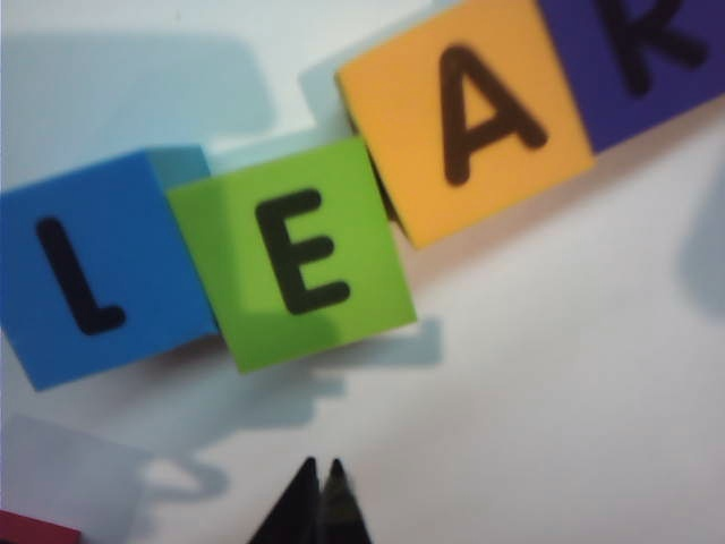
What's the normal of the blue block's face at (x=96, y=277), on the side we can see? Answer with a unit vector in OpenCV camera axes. [0.06, 0.22, -0.97]
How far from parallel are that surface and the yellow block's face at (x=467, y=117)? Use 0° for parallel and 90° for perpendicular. 1°
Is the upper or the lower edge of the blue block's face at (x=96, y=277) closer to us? upper
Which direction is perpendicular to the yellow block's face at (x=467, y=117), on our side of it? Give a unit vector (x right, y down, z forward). [0.07, 0.22, -0.97]
